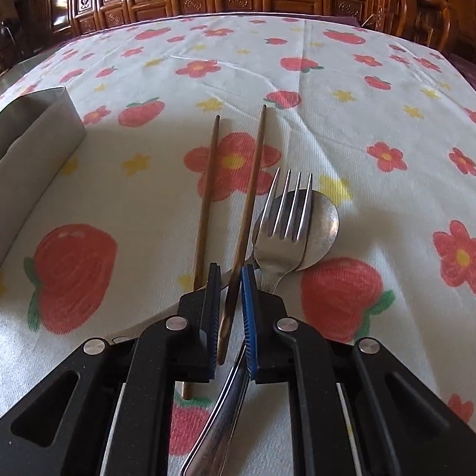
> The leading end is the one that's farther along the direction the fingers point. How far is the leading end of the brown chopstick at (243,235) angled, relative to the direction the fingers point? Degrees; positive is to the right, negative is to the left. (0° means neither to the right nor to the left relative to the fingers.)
13
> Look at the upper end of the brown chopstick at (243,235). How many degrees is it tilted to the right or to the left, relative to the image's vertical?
To the right by 10 deg.
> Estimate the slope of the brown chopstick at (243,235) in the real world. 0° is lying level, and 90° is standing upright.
2 deg.
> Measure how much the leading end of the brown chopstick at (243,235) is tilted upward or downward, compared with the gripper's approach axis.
Upward by 37 deg.
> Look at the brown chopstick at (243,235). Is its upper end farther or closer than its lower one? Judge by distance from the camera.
Farther.
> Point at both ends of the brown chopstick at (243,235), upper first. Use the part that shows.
(265,105) and (218,364)
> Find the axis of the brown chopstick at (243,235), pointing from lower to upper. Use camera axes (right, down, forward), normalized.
x=0.16, y=-0.84, z=0.52
